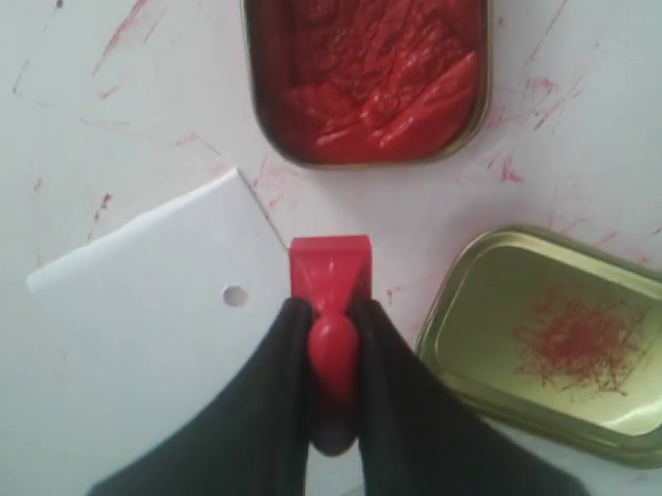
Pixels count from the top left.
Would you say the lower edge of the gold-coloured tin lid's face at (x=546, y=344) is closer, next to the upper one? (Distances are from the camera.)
no

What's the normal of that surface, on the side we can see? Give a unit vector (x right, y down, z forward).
[0.04, 0.25, -0.97]

